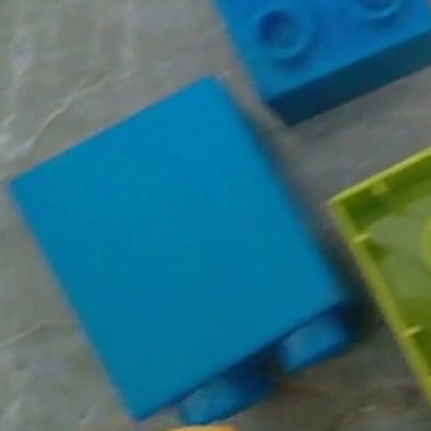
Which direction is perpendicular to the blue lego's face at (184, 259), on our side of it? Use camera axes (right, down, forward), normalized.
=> (-0.30, -0.11, -0.95)
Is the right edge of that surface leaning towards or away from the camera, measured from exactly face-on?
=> Towards
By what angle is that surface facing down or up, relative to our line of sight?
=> Up by 4°
